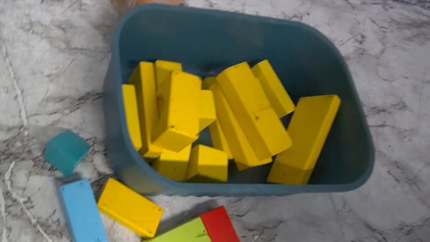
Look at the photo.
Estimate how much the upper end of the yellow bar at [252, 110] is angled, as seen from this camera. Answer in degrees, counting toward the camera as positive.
-4
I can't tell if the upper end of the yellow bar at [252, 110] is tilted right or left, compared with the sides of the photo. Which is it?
Left
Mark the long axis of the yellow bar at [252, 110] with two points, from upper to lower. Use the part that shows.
[228, 67] and [276, 154]
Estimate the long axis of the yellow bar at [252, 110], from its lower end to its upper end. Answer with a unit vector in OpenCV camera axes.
x=-0.48, y=-0.88, z=0.09
